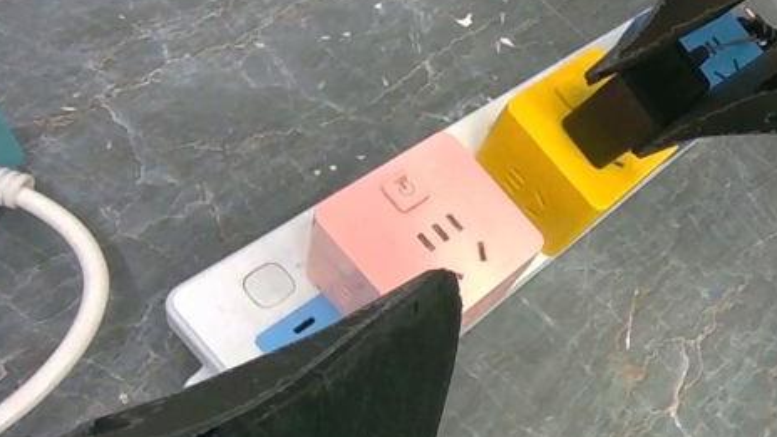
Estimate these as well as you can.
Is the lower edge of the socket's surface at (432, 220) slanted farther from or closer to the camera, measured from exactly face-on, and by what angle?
22 degrees closer
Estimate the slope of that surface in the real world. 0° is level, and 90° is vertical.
2 degrees
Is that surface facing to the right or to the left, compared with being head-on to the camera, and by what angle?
11 degrees right
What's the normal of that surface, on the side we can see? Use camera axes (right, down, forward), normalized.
[0.13, -0.37, -0.92]
